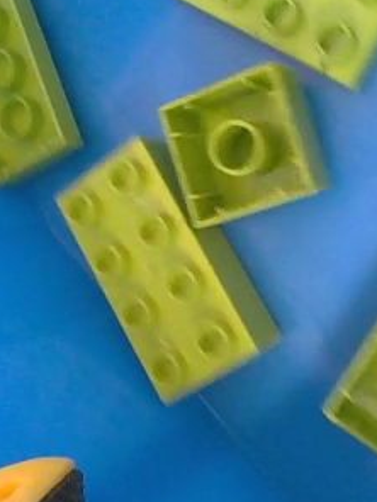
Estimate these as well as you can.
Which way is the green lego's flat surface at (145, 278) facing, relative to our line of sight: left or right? Left
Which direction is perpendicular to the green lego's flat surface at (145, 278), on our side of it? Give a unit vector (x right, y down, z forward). [-0.41, 0.09, -0.91]
